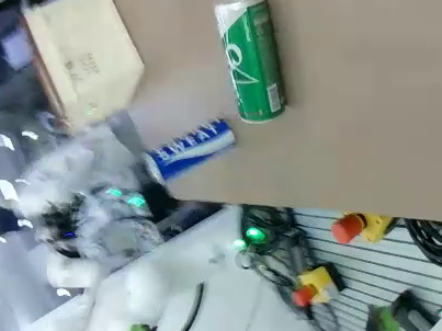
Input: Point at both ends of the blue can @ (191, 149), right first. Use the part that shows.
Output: (231, 130) and (150, 169)
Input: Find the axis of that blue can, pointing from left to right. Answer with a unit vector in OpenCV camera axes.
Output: x=0.85, y=-0.42, z=0.30
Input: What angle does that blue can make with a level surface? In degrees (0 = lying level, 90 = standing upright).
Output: 87°
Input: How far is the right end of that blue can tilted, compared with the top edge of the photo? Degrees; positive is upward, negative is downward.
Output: 26
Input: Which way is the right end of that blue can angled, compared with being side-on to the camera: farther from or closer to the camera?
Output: Farther
